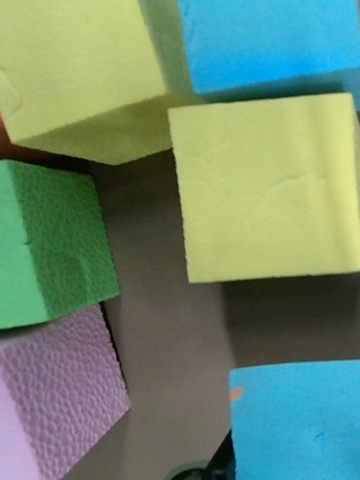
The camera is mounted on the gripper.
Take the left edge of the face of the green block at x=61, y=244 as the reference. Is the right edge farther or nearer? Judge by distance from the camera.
Farther
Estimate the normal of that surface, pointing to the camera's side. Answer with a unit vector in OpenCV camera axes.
[0.94, -0.18, -0.31]
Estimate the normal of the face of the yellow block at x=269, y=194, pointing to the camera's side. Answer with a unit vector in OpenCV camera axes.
[-0.43, 0.02, -0.90]
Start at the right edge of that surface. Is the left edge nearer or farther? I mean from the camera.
Farther
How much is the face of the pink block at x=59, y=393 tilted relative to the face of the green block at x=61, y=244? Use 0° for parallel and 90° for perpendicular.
8 degrees
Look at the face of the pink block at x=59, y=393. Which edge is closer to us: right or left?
Left
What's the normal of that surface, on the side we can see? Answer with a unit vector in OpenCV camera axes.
[0.89, -0.15, -0.44]
